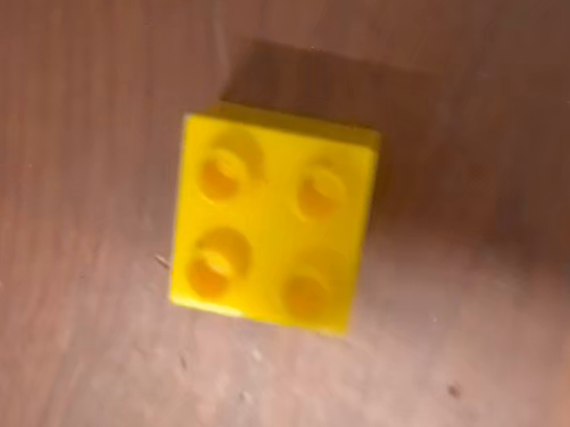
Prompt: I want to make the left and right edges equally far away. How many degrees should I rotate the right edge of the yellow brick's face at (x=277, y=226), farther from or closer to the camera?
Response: Turn it farther from the camera by 12 deg

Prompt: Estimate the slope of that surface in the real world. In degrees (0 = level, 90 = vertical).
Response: 7 deg

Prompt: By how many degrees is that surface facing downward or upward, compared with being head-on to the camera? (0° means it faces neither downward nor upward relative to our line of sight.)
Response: Down by 8 deg

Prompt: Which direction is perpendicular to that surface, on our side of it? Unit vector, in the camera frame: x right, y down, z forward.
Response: [-0.19, 0.12, -0.97]

